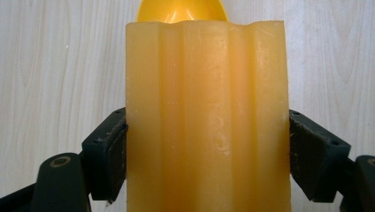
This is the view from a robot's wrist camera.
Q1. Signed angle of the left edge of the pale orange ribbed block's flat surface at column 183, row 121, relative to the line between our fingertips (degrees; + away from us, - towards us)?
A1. 7

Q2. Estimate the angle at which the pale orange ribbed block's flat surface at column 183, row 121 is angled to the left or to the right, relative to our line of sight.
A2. to the left by 9°

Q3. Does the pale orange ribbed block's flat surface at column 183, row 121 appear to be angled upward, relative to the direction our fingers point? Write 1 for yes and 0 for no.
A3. 1

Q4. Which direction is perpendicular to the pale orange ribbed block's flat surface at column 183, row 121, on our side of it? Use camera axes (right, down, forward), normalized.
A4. (-0.13, 0.02, -0.99)

